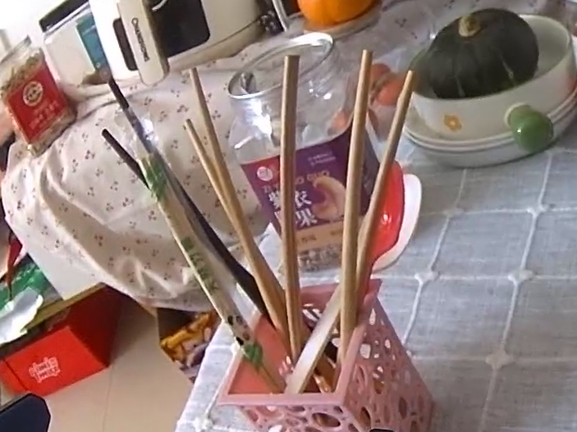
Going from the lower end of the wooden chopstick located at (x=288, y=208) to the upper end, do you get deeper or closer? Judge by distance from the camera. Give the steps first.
Ends: upper (x=291, y=54); lower (x=299, y=362)
Axis, lower to upper (right, down, forward): (-0.04, -0.95, -0.32)
Result: closer

